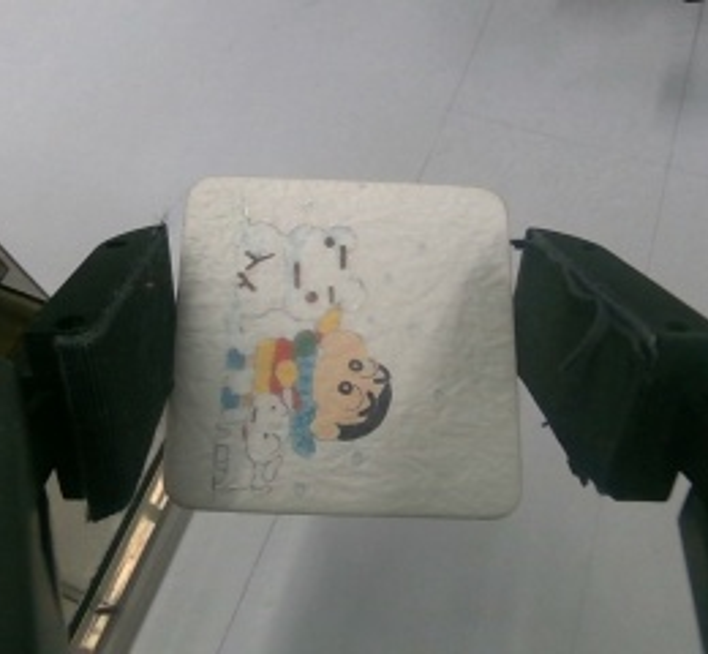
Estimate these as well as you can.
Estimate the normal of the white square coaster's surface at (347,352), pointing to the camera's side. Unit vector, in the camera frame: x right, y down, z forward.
(0.13, -0.21, -0.97)

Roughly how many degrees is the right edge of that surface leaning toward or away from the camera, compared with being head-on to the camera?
Away from the camera by 7°.

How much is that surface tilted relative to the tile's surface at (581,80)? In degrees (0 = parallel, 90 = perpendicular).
16°.

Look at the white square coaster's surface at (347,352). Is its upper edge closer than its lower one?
No.

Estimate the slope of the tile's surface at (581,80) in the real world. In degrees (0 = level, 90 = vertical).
1°.

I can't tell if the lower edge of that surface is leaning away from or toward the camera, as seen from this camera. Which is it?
Toward the camera.

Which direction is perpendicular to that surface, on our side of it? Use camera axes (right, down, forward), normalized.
(0.04, -0.47, -0.88)

